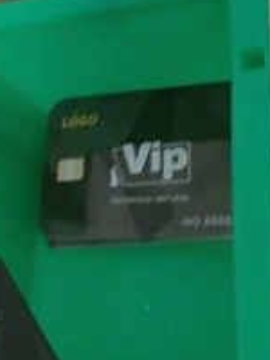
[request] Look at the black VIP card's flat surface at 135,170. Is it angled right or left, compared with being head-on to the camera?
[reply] left
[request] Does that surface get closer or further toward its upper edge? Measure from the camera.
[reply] further
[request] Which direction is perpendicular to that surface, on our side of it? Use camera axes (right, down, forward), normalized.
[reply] (-0.35, -0.24, -0.91)
